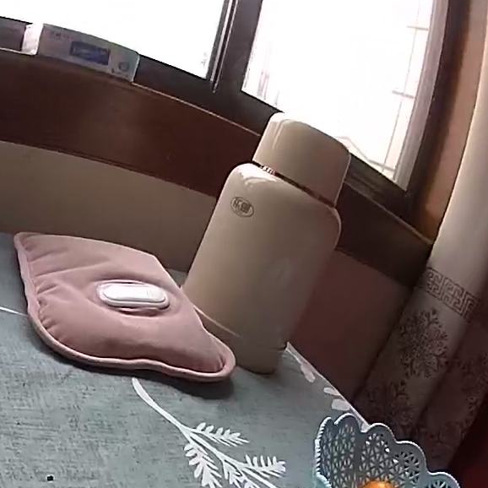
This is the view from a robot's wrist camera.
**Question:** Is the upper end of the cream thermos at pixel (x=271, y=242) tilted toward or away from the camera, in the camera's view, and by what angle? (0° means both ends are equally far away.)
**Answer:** Toward the camera by 1 deg.

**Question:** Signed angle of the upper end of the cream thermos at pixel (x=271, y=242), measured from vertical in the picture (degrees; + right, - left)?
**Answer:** 22

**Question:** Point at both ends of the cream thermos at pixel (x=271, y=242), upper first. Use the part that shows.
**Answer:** (x=314, y=126) and (x=220, y=356)

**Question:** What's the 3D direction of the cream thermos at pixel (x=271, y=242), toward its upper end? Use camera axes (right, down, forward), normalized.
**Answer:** (0.41, -0.91, -0.05)

